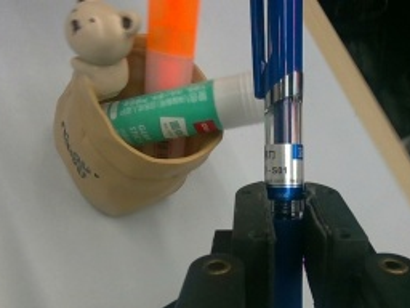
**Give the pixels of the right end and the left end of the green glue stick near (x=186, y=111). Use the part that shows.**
(x=261, y=97) and (x=107, y=127)

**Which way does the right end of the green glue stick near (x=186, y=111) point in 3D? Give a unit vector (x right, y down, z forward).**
(0.94, -0.16, -0.29)

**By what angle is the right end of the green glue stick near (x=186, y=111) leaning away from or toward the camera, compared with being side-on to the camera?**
20 degrees toward

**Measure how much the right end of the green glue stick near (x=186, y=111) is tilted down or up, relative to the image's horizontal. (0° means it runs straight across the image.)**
11 degrees up

